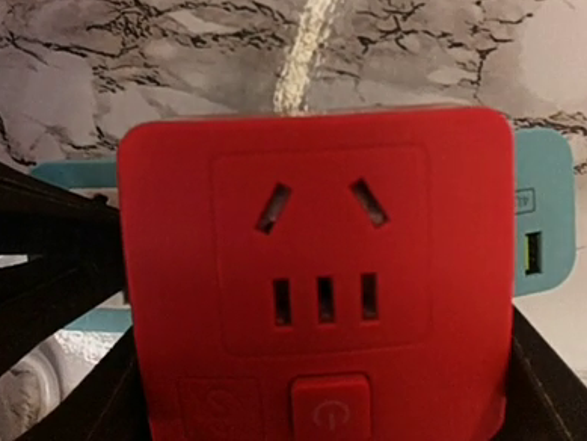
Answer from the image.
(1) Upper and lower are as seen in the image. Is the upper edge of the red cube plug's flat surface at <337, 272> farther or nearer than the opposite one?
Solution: nearer
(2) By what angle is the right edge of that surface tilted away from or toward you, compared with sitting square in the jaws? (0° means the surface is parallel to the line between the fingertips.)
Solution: away from me by 2°
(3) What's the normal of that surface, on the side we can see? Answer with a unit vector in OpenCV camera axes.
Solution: [0.01, 0.20, -0.98]
